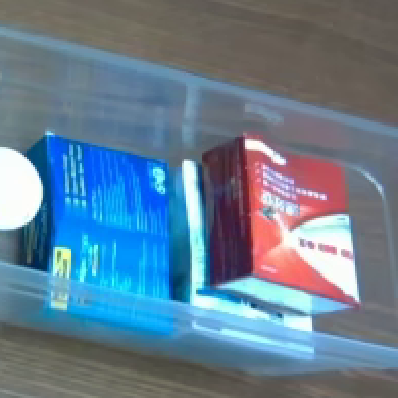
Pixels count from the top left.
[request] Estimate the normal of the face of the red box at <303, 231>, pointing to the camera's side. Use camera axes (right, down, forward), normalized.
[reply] [0.69, -0.42, -0.59]
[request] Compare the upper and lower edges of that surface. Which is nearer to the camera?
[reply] lower
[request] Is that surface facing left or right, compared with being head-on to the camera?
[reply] right
